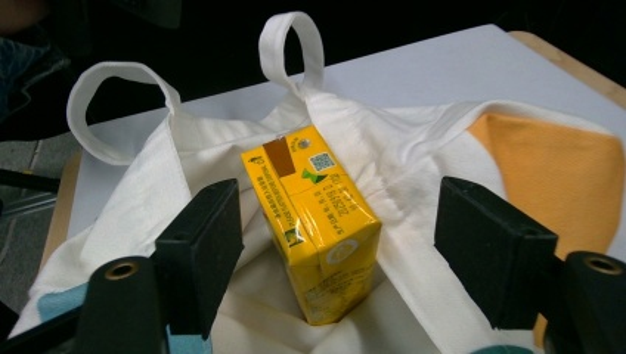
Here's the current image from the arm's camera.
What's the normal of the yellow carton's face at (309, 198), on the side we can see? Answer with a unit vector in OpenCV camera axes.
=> [-0.12, -0.59, -0.80]
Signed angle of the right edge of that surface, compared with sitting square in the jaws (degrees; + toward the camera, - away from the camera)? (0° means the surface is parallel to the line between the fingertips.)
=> 7
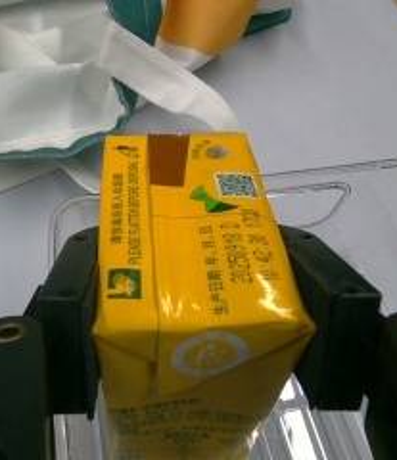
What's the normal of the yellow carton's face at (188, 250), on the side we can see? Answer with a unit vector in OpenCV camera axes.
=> [0.09, -0.61, -0.79]
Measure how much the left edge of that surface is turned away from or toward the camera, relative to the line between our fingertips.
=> 0 degrees
